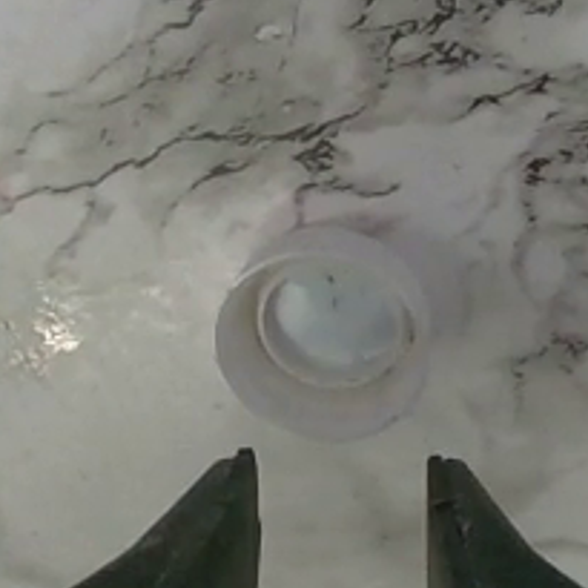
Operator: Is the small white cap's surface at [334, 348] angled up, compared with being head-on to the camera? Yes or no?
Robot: no
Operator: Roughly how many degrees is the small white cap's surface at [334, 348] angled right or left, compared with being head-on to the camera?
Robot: left by 12 deg
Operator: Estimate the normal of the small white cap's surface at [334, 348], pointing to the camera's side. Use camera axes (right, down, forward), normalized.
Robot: (-0.22, 0.44, -0.87)
